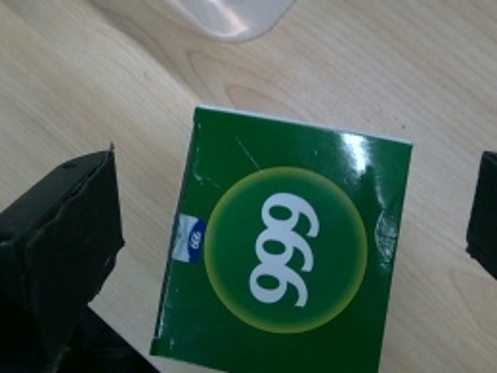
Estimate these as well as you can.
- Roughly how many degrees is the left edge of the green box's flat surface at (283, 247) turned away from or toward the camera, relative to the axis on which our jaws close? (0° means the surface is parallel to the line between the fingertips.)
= away by 2 deg
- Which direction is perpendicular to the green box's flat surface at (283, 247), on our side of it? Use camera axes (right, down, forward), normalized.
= (-0.05, 0.03, -1.00)
